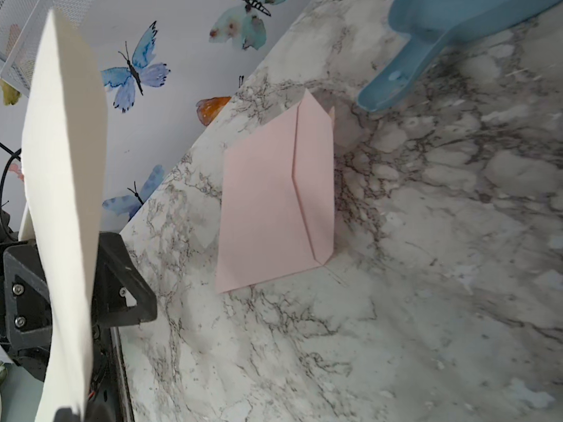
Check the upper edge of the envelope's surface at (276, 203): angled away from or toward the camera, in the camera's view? away
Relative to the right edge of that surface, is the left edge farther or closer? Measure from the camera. farther
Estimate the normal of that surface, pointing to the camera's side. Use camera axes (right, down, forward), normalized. [-0.55, -0.52, -0.66]
